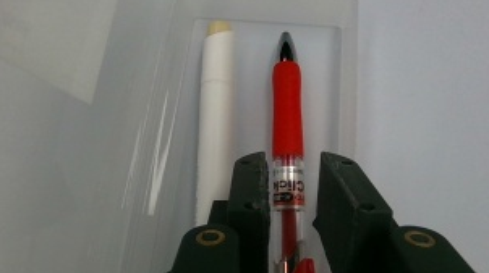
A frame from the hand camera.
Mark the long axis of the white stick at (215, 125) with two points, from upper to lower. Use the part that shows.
(220, 21) and (210, 225)
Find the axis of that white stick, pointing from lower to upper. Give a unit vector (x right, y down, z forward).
x=0.02, y=-0.94, z=0.34
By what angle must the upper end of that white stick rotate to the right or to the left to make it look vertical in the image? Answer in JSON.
{"turn": "left", "degrees": 3}
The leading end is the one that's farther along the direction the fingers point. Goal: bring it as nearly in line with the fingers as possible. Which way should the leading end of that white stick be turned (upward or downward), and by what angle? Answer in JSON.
{"turn": "down", "degrees": 56}
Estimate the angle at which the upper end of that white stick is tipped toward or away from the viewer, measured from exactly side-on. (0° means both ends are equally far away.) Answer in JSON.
{"direction": "away", "degrees": 23}
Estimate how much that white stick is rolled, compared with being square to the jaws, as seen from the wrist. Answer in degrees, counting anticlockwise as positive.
-1
